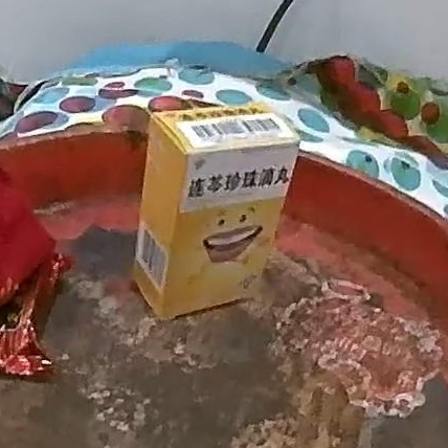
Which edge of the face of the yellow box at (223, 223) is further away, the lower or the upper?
lower
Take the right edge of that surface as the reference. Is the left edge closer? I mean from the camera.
yes
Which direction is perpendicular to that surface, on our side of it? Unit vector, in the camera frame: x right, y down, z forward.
[0.45, 0.60, -0.66]
